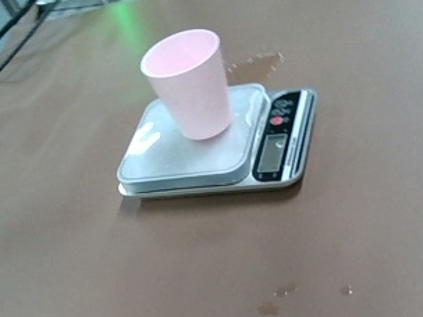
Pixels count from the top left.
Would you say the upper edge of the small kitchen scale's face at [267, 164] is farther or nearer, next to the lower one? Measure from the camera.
farther
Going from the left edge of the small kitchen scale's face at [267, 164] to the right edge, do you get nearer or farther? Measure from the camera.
nearer
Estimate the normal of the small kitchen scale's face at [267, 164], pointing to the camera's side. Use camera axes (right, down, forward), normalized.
(-0.23, -0.75, -0.62)
